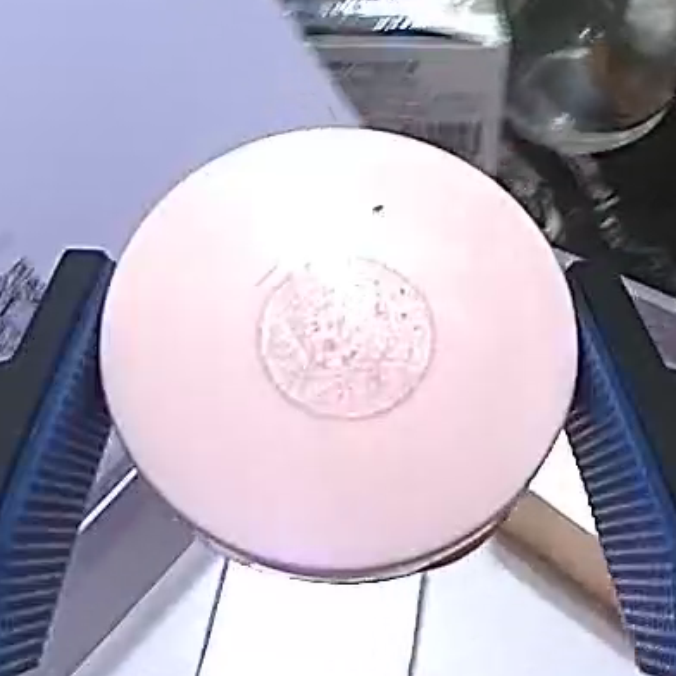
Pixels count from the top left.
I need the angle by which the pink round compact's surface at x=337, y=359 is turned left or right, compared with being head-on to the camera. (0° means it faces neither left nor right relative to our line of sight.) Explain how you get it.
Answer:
Normal (right, down, forward): [0.03, -0.31, -0.95]
Result: 2° right
